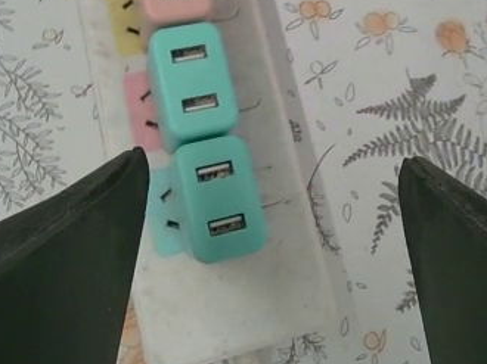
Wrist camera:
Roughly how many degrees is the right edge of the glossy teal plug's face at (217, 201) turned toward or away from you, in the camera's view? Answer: 4° away from me
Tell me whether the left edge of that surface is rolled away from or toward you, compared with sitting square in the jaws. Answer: Toward me
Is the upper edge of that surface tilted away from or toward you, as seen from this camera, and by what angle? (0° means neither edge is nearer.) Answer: 2° away from me
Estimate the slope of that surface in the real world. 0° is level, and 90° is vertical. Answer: 3°
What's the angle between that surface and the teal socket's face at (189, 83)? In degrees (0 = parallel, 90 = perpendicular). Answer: 2°
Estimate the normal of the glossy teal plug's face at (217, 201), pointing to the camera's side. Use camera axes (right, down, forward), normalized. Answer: [0.11, -0.07, -0.99]
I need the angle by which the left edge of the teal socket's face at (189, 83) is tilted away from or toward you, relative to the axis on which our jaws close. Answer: 12° toward me
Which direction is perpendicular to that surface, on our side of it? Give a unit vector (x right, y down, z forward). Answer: [0.14, -0.05, -0.99]
